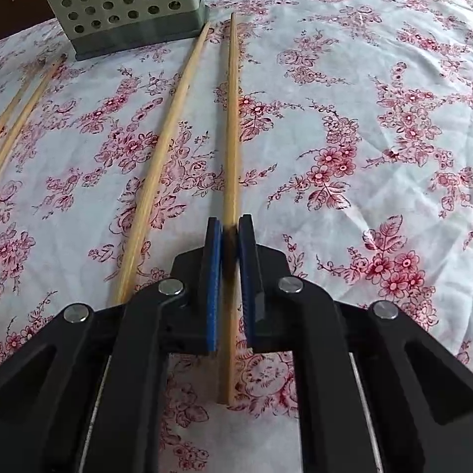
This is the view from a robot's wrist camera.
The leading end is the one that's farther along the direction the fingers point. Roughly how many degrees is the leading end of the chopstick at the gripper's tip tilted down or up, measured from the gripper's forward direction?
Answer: Up by 36 deg
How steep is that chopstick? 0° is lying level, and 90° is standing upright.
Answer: 0 deg
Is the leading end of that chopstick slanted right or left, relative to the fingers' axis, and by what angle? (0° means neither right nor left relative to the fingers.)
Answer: Right by 2 deg
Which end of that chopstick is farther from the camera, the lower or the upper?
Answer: Upper
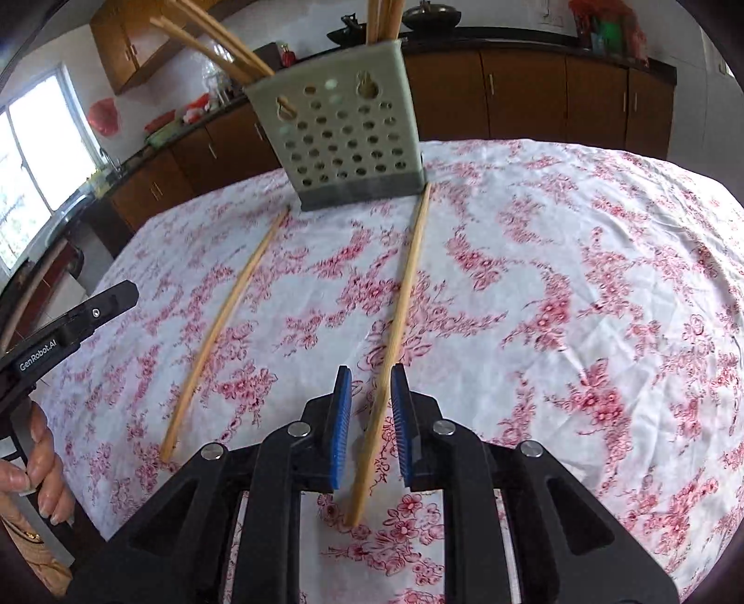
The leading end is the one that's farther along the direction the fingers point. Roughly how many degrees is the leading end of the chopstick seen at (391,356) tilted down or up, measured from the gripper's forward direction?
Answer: Up by 39 deg
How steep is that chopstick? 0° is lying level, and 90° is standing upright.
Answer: 1 deg
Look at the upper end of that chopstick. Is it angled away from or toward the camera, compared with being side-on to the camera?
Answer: Away
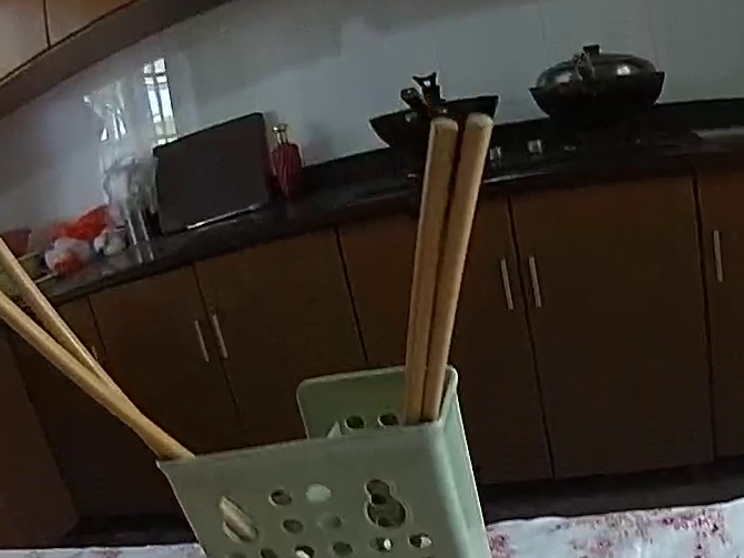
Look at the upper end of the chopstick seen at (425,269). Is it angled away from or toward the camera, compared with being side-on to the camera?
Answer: Toward
